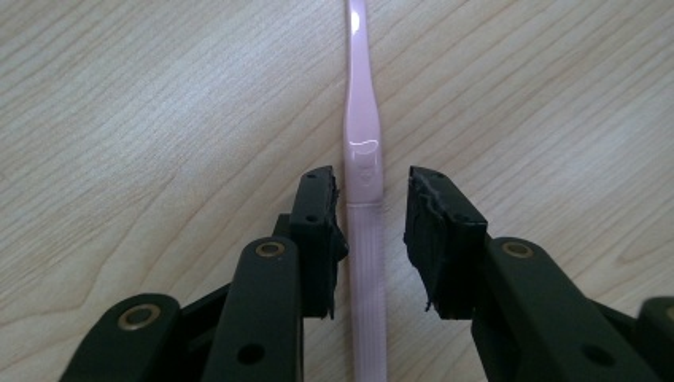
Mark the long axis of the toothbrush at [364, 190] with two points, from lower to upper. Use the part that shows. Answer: [371, 381] and [356, 0]
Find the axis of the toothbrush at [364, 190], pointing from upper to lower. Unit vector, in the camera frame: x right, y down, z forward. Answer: x=0.05, y=0.98, z=0.18
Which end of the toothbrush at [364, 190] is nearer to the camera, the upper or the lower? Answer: the upper end
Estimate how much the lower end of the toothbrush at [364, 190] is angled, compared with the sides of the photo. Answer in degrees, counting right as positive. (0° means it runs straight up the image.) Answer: 2
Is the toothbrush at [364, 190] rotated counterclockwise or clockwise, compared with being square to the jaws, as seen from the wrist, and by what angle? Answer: 3° counterclockwise
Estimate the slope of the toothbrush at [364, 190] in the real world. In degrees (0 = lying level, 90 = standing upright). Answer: 1°
